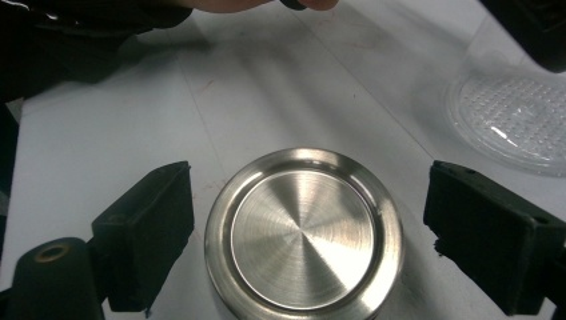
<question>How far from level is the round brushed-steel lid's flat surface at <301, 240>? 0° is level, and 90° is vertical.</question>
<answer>2 degrees.</answer>
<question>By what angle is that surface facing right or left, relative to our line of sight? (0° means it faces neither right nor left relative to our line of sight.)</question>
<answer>Left by 3 degrees.</answer>
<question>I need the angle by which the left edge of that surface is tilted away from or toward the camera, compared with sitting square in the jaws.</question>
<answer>Away by 7 degrees.</answer>
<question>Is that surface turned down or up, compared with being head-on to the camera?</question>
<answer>Up.</answer>
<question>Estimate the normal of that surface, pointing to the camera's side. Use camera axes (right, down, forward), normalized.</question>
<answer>x=-0.11, y=-0.52, z=-0.85</answer>
